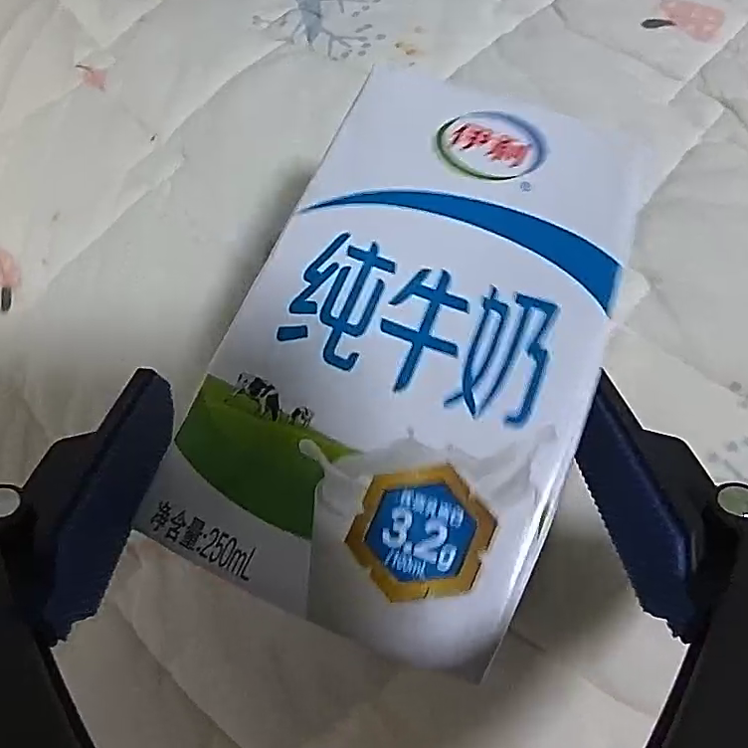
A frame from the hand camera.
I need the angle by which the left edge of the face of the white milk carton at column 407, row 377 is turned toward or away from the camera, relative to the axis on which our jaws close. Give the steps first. Normal (right, down, forward): x=-0.13, y=-0.33, z=-0.94
Line between the fingertips: x=1.00, y=0.00, z=0.02
Result: Away by 9°.
